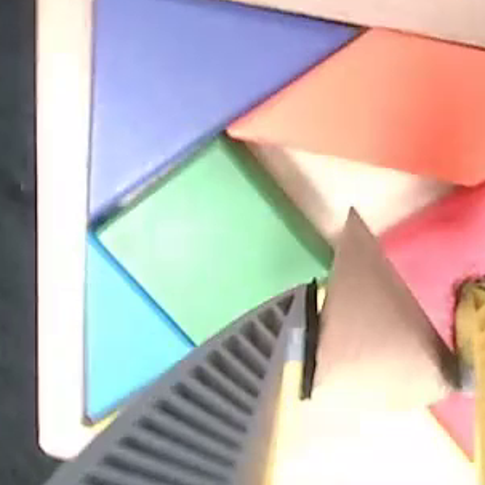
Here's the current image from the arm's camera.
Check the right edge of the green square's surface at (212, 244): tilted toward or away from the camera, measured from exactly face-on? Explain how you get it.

Normal (right, down, forward): [-0.22, 0.50, -0.84]
Result: Toward.

